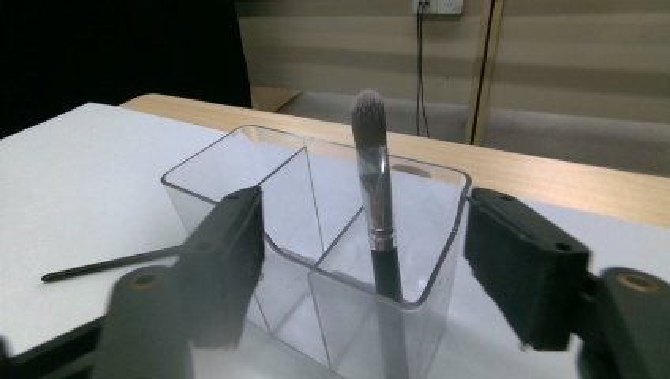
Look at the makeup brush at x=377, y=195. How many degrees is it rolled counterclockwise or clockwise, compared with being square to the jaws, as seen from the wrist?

Counterclockwise by 8°

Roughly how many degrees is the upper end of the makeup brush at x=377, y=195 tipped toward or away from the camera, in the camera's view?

Toward by 6°

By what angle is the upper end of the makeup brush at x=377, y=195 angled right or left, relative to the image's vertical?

Left by 7°

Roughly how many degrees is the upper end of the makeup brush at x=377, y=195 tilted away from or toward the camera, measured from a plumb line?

Away by 33°

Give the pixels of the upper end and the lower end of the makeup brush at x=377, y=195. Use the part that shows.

x=364, y=90 and x=391, y=301

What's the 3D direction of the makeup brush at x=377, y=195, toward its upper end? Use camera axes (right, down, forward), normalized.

x=-0.13, y=-0.99, z=-0.07

